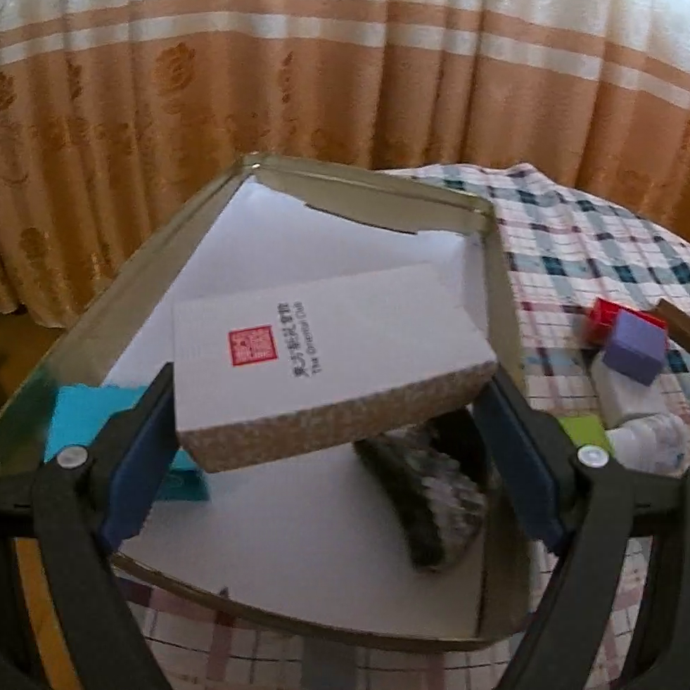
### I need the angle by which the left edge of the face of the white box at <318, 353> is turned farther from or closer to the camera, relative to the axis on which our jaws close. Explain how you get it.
Normal (right, down, forward): [0.05, -0.59, -0.80]
Line between the fingertips: [1.00, 0.00, 0.04]
Result: 1 deg closer to the camera

